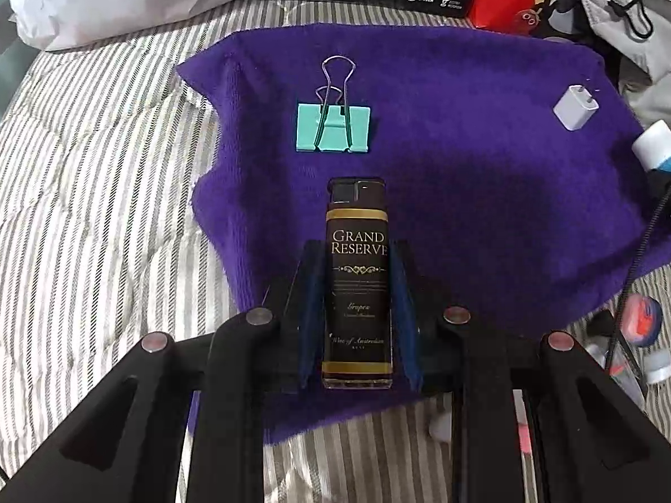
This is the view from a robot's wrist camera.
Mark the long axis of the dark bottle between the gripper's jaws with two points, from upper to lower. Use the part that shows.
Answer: (359,178) and (355,388)
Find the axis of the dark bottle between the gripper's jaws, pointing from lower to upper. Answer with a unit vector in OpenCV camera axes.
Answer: [0.04, -0.95, 0.30]
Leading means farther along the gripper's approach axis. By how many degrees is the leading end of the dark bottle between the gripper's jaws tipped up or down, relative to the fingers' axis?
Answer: Up by 43 degrees
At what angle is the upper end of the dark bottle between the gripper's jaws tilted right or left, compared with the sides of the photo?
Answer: Right by 1 degree
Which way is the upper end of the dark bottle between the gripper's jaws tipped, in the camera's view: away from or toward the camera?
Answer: Away from the camera
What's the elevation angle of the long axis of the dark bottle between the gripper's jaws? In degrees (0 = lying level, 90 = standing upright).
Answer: 1 degree
